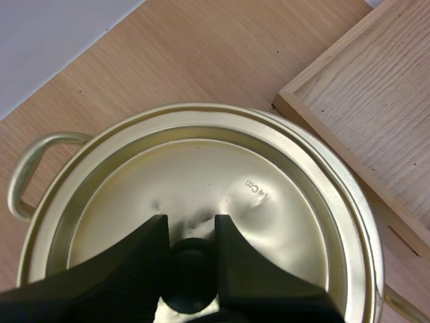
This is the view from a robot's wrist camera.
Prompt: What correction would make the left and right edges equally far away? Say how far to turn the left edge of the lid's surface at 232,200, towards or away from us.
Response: 0°.

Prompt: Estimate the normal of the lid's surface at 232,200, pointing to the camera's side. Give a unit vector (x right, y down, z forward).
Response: x=-0.06, y=-0.13, z=-0.99

